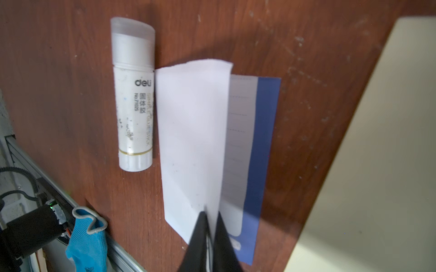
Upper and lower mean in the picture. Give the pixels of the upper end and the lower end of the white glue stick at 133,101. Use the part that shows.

131,19 and 136,171

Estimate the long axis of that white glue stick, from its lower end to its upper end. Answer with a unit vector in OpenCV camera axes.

[0.15, -0.92, -0.36]

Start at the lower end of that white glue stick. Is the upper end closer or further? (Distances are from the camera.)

closer

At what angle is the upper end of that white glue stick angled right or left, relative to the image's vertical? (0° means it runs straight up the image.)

left by 2 deg

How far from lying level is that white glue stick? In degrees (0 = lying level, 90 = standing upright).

0 deg

